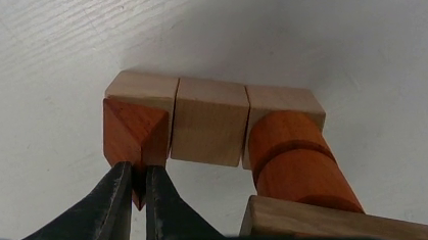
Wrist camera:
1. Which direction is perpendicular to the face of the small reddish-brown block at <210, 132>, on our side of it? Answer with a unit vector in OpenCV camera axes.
(-0.01, 0.39, -0.92)
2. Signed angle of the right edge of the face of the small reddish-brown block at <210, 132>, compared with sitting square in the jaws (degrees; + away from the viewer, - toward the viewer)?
-8
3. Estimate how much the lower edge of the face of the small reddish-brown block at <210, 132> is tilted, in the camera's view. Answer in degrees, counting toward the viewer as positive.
-25
